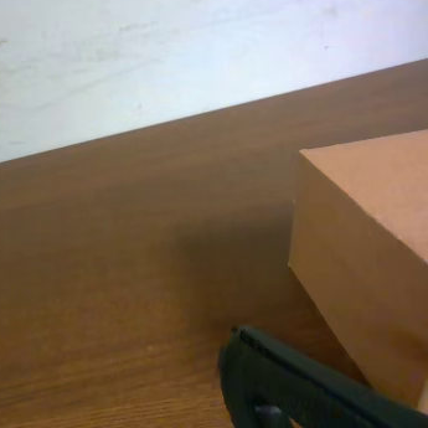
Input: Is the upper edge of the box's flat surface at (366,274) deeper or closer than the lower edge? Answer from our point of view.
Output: closer
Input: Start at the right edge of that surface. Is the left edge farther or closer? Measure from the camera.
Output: farther
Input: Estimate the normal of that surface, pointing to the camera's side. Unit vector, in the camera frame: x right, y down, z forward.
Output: [-0.96, 0.18, -0.21]
